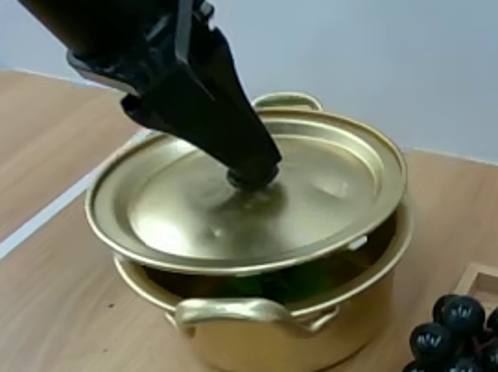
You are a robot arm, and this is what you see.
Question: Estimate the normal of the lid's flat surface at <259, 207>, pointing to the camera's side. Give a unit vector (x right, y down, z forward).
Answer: x=-0.15, y=-0.84, z=-0.53

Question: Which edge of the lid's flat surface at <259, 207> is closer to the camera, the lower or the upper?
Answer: Lower.

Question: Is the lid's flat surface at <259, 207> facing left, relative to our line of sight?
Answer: Yep.

